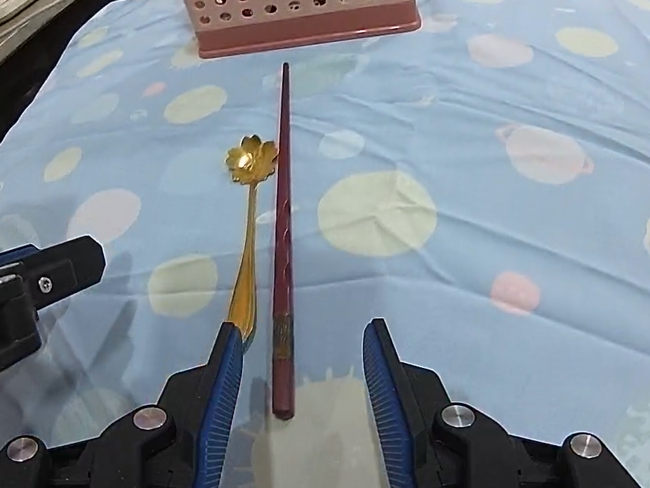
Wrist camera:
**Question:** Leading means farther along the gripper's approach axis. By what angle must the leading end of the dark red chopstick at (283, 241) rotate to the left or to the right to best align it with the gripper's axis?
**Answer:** turn it right by 2 degrees

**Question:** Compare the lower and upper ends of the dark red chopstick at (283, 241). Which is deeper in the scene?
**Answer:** upper

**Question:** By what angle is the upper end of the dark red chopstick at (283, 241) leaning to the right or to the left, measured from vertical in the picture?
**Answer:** 0 degrees

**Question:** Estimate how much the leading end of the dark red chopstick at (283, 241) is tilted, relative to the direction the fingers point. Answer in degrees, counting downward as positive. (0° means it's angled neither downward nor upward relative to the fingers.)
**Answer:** -34

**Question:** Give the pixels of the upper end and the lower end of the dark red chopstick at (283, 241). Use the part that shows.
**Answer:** (285, 63) and (283, 419)

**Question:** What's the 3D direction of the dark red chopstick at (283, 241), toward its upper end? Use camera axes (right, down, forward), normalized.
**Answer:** [-0.06, -0.77, 0.63]

